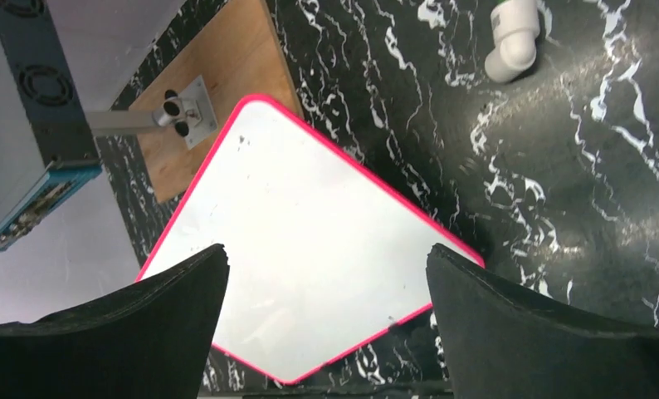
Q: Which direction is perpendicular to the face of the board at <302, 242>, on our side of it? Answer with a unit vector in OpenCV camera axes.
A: x=-0.20, y=0.58, z=-0.79
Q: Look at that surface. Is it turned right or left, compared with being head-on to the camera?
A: Left
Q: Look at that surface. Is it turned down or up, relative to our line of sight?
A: Down
